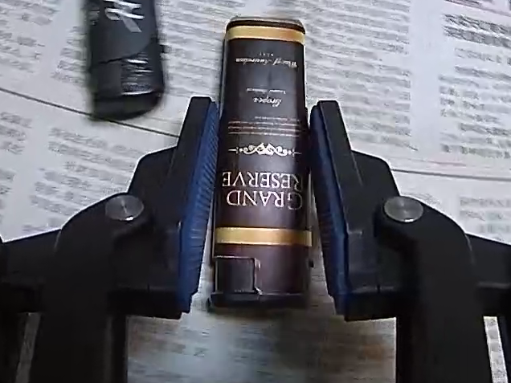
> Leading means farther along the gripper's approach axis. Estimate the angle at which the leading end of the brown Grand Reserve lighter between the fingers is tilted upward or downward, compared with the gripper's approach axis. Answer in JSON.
{"direction": "up", "degrees": 40}
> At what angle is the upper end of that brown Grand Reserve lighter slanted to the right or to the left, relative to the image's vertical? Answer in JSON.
{"direction": "right", "degrees": 1}
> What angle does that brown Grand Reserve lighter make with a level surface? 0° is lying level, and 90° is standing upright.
0°
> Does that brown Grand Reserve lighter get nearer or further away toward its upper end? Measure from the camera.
Further away
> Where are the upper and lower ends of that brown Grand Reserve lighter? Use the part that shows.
264,18 and 259,308
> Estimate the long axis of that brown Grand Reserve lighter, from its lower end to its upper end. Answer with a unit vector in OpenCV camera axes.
(0.02, -0.98, 0.20)
